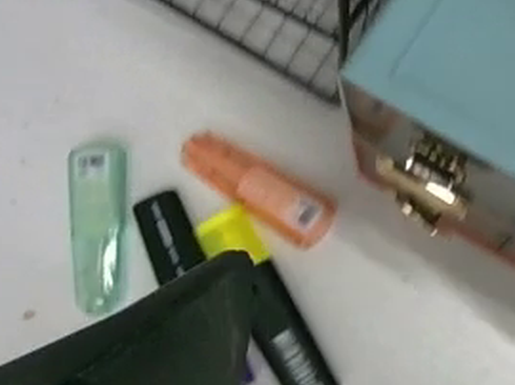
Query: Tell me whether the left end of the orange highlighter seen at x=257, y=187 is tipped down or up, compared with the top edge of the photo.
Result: Up
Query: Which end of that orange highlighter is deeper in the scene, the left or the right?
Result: The left end
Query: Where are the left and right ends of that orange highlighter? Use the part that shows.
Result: x=186, y=141 and x=326, y=232
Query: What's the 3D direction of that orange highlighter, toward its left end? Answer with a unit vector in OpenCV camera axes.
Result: [-0.78, -0.52, 0.34]
